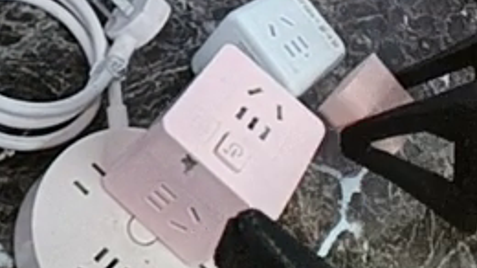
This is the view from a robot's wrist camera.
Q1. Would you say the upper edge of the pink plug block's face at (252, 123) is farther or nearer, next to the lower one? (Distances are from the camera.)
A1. farther

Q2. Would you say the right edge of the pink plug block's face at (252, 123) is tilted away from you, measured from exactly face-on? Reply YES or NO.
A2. YES

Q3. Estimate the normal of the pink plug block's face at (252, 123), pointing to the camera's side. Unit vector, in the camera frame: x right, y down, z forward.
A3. [0.51, -0.46, -0.73]

